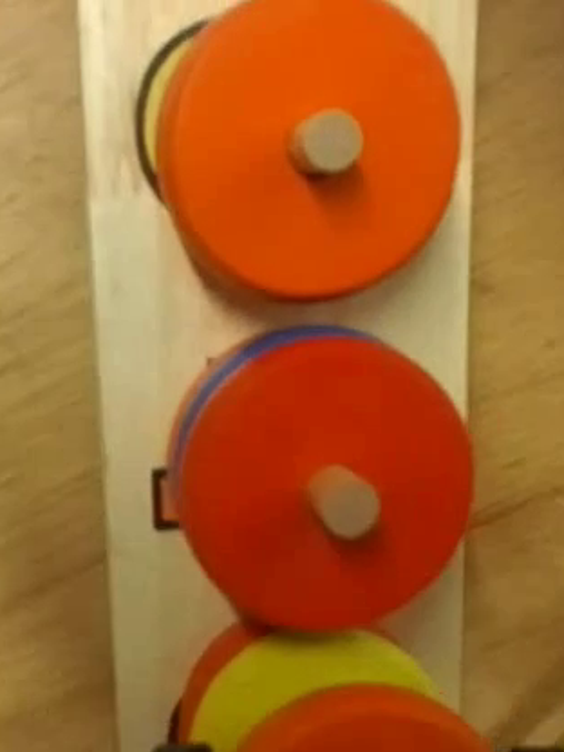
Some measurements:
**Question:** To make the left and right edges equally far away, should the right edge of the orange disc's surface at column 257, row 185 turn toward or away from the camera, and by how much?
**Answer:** Turn it toward the camera by 7°.

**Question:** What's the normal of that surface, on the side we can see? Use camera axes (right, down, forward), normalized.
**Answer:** (0.14, 0.19, -0.97)

